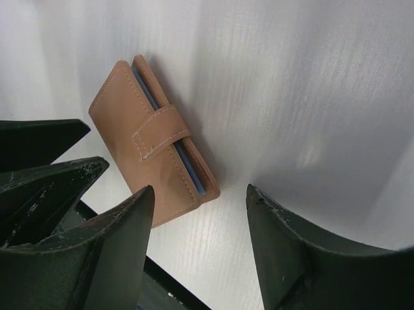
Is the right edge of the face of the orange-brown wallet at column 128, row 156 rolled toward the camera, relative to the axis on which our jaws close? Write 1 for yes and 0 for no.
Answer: 1
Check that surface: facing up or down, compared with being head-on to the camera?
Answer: Down.
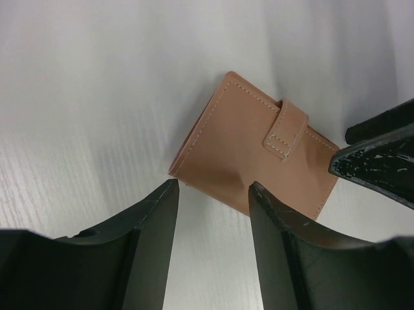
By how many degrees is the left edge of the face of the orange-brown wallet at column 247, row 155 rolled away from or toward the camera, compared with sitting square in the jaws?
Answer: 14 degrees toward.
